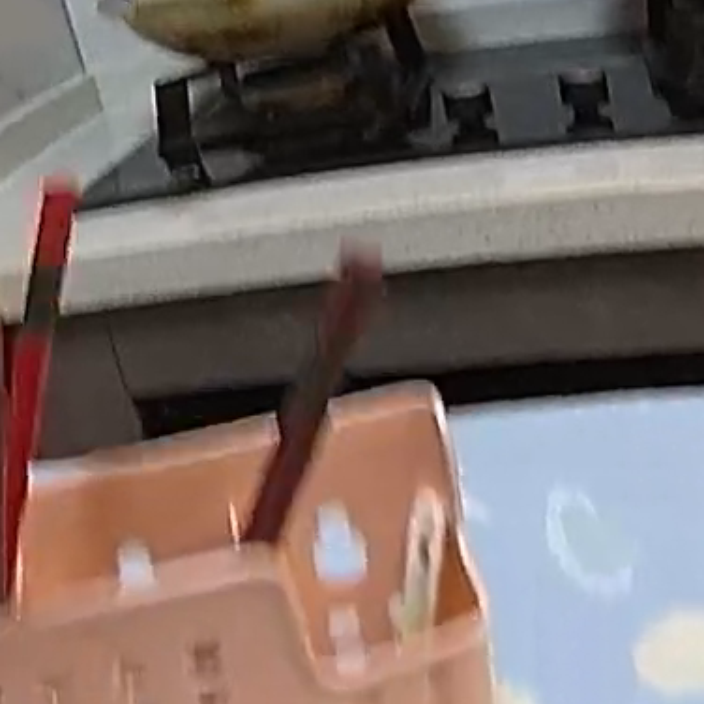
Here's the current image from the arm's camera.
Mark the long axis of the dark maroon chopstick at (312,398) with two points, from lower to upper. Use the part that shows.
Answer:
(256,546) and (369,250)
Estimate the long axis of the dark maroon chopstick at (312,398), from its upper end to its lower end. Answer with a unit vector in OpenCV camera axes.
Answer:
x=-0.34, y=0.87, z=0.35
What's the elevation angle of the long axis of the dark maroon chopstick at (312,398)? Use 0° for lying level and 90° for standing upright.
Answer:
60 deg.
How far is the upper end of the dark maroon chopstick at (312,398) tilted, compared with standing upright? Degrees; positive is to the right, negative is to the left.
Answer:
30
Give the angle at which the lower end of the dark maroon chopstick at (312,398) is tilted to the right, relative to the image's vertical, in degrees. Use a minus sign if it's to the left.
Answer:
-21
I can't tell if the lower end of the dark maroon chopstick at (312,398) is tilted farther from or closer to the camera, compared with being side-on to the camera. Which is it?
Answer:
Farther.
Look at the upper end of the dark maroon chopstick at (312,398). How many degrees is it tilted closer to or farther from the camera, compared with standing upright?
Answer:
2 deg closer.
